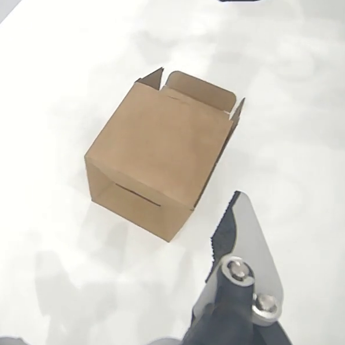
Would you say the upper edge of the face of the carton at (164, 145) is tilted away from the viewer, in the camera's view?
Yes.
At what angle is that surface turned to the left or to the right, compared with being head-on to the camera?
To the right by 11°.
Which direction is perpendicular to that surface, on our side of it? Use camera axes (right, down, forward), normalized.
[0.18, -0.46, -0.87]
